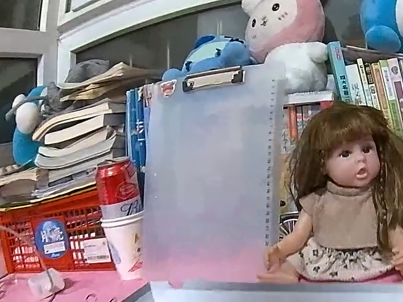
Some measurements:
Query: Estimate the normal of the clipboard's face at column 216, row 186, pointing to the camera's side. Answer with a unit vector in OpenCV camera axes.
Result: [-0.48, -0.27, -0.83]
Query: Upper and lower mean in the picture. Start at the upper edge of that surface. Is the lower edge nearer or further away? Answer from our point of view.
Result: Nearer.
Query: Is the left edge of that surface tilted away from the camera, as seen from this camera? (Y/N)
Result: Y
